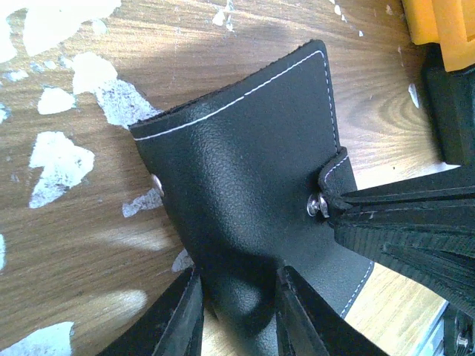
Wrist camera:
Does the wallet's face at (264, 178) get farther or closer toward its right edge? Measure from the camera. Farther
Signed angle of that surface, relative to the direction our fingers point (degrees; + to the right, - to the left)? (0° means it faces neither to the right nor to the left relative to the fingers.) 42
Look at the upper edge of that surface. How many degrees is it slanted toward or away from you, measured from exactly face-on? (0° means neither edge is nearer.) 9° toward
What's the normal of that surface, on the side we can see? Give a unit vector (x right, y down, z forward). [0.65, 0.11, -0.75]
